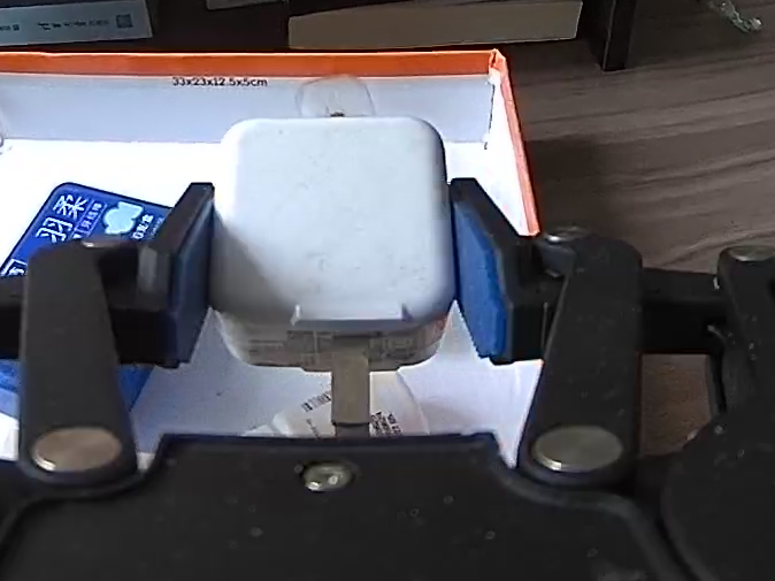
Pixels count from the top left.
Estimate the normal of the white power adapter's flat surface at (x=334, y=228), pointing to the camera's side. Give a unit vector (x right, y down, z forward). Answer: x=0.04, y=-0.40, z=-0.92
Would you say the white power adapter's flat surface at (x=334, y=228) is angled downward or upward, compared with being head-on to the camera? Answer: Upward.
